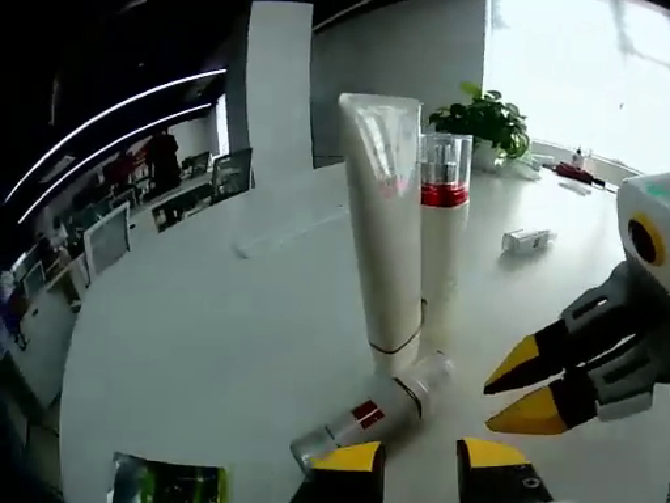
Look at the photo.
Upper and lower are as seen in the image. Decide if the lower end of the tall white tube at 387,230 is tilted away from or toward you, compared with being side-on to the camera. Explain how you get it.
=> Ends: lower 401,372; upper 379,90
Axis, upper to lower (right, down, forward): x=0.18, y=0.90, z=0.40
Result: Away.
